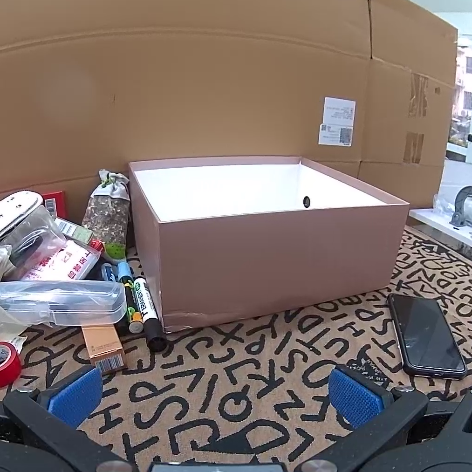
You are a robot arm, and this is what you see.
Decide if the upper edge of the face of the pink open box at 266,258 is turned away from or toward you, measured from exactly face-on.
Toward
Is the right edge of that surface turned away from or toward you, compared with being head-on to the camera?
Away
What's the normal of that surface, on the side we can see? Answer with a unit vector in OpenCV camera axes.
(0.37, 0.39, -0.84)
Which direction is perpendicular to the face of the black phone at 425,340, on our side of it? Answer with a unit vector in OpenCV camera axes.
(0.03, -0.93, -0.36)
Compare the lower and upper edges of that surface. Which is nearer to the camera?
Lower
